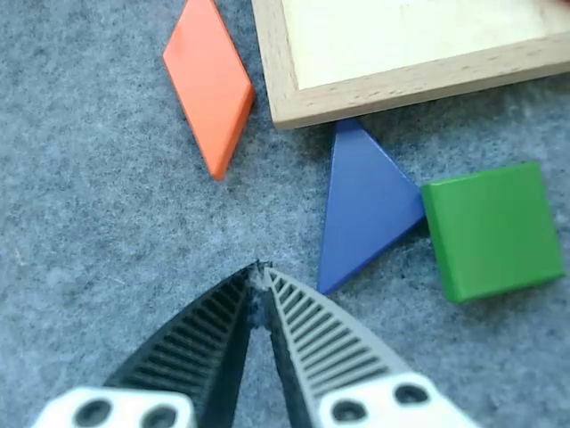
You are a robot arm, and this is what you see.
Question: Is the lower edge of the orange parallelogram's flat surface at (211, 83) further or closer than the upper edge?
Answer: closer

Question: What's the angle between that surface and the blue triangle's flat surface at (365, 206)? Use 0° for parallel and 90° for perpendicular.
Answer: 6°

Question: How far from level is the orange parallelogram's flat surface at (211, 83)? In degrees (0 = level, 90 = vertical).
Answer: 9°

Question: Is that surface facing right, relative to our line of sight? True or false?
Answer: false

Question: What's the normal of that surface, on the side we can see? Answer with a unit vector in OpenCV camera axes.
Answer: [-0.33, -0.11, -0.94]

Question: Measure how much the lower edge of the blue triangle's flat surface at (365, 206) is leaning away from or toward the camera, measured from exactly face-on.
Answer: toward by 7°

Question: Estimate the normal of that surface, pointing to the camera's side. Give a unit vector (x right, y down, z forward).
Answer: [-0.23, -0.11, -0.97]

